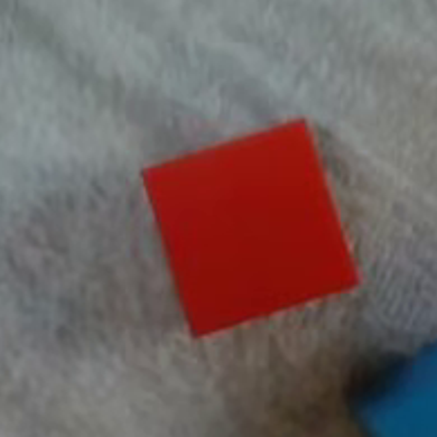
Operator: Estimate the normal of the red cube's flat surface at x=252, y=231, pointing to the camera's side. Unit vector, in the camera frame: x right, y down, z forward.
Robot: [0.05, 0.01, -1.00]
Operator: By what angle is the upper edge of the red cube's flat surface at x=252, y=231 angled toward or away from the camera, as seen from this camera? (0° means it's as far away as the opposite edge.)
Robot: 1 degree toward the camera
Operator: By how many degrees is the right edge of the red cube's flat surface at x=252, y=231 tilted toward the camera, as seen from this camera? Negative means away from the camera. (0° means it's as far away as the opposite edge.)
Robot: -4
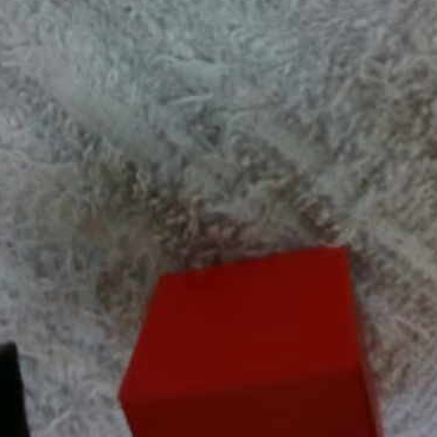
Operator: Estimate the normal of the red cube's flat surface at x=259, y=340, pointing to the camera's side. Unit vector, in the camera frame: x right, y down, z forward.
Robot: [-0.19, -0.88, -0.43]
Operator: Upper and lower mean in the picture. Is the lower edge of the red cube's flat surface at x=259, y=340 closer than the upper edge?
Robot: yes
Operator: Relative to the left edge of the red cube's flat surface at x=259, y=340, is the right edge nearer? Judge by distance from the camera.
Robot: yes
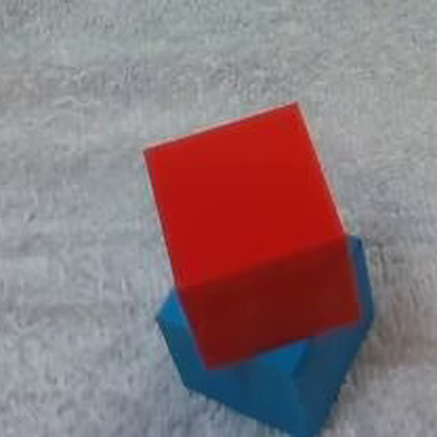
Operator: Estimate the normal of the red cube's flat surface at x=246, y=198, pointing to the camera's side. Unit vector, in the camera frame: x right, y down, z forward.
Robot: [-0.14, -0.49, -0.86]
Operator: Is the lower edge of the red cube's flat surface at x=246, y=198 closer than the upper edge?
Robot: yes
